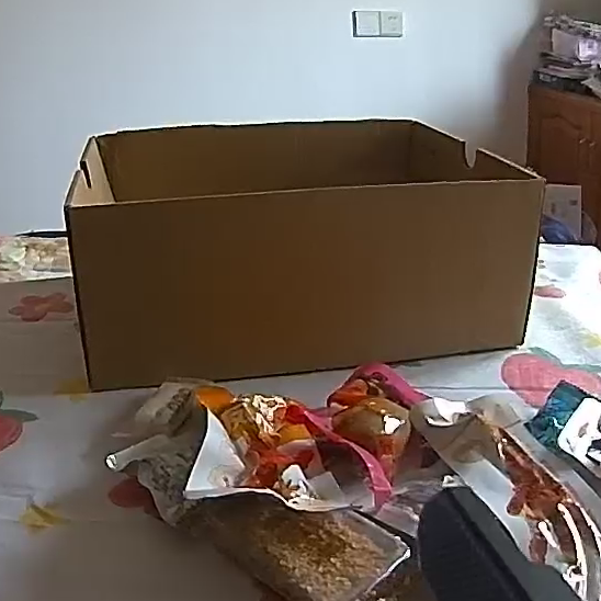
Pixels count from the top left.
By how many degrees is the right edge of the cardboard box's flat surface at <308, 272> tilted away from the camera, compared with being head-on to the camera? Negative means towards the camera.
15

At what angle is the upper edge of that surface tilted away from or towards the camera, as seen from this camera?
24° towards

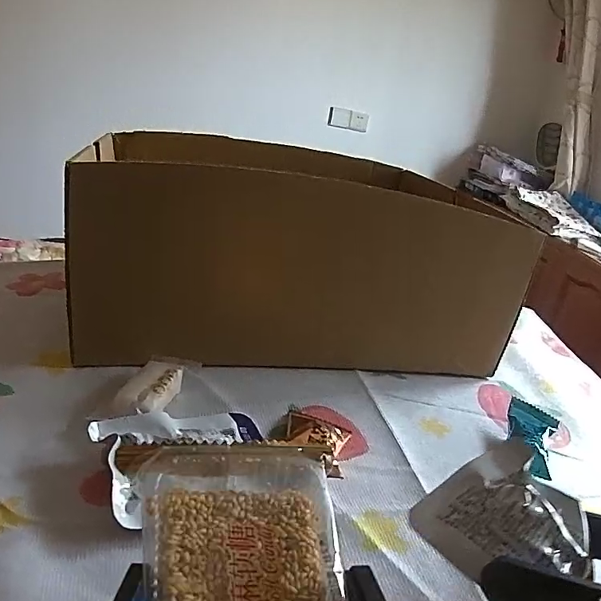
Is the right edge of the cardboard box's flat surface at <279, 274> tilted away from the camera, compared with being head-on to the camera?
yes

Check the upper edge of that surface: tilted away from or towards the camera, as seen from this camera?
towards

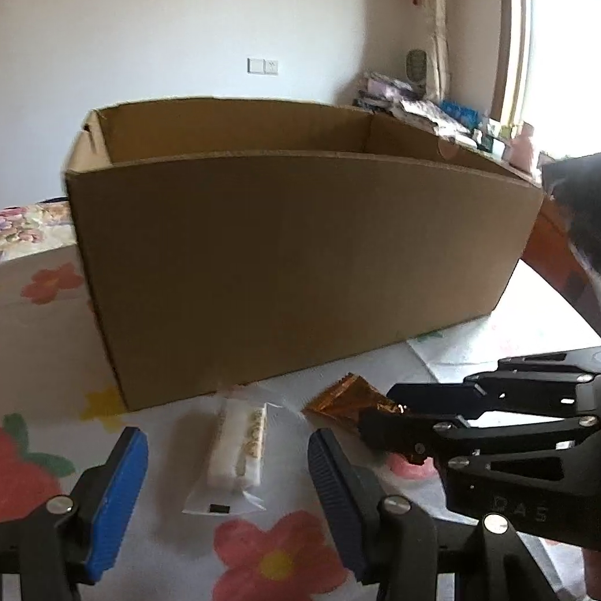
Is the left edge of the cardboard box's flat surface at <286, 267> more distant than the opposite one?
no

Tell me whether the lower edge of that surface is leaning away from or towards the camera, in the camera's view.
away

